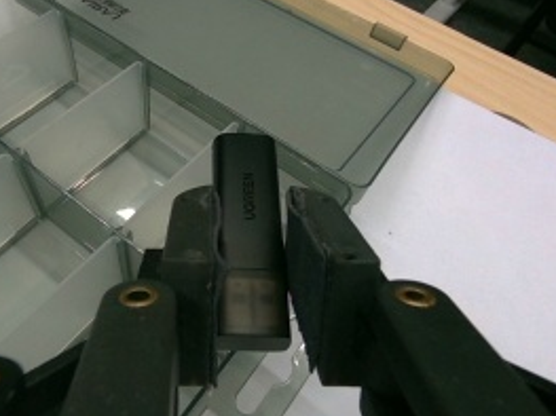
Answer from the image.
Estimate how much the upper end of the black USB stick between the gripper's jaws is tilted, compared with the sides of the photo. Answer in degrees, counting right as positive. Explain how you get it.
Ends: upper 246,134; lower 254,350
Result: -2
